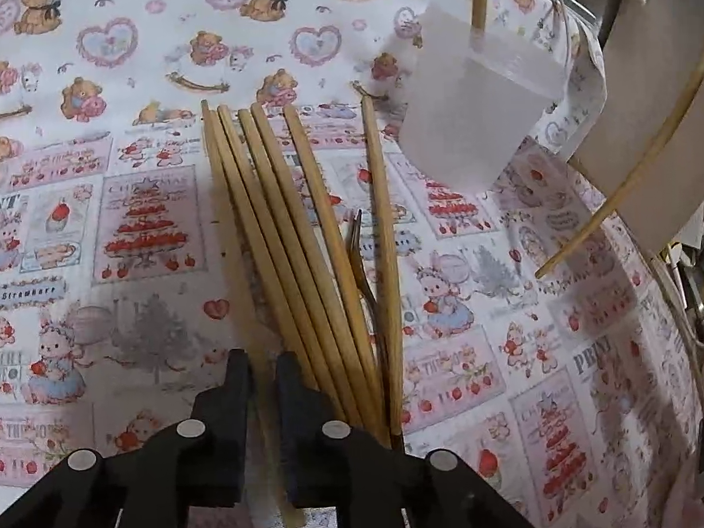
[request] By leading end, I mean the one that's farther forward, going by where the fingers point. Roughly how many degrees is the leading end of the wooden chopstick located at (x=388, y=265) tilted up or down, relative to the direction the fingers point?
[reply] Up by 42°.
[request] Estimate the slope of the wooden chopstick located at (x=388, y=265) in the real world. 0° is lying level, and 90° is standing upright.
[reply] 0°.
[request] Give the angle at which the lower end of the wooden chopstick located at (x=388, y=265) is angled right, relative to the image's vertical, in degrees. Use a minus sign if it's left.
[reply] 4
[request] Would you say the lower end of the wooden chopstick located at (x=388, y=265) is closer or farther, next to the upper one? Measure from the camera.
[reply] Closer.
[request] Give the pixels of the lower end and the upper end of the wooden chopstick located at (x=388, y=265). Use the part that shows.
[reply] (x=391, y=436) and (x=364, y=96)
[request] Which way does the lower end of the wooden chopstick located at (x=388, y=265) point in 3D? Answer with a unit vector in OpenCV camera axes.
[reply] (0.01, 0.82, -0.57)
